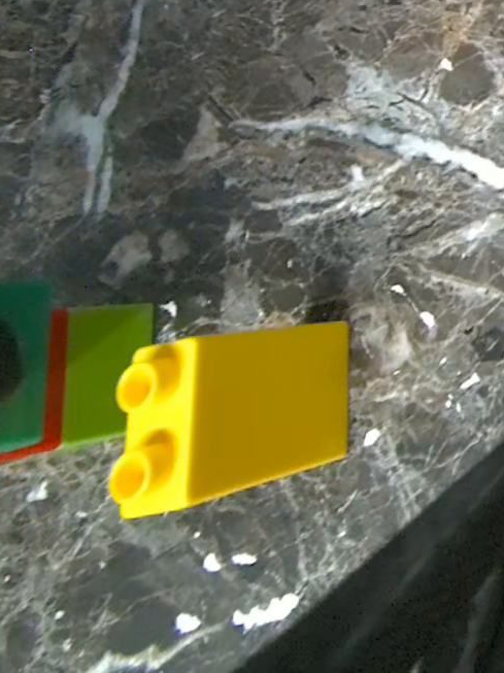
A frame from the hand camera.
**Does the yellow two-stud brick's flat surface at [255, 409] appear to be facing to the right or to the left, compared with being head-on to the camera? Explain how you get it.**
Normal (right, down, forward): (0.66, -0.07, -0.75)
Result: to the right

